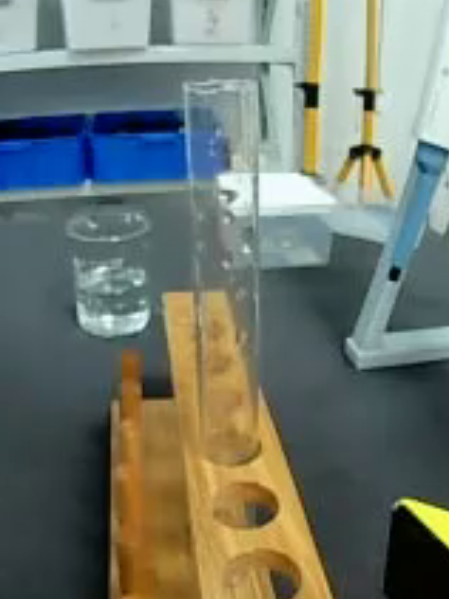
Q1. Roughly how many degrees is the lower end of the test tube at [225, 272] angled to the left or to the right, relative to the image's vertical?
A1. 3 degrees to the right.

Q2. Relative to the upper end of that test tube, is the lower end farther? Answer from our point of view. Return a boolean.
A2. True

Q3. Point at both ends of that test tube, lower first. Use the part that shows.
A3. [232, 464] and [214, 80]

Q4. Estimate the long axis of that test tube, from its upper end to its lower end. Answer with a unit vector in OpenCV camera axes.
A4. (0.04, 0.93, 0.37)

